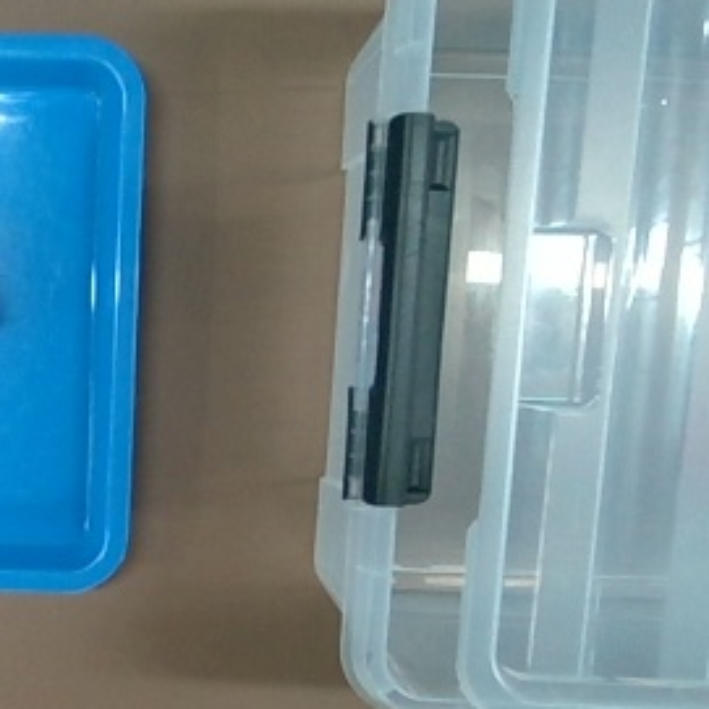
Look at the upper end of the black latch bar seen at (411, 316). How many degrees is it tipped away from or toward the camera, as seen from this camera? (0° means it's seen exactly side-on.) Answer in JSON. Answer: {"direction": "away", "degrees": 3}
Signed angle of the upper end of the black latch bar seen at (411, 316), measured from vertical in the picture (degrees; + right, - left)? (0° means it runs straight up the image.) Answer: 5
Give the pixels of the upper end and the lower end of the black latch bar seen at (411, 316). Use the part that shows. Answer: (427, 113) and (396, 507)
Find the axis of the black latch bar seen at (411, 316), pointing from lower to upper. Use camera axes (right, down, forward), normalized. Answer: (0.05, -1.00, 0.01)
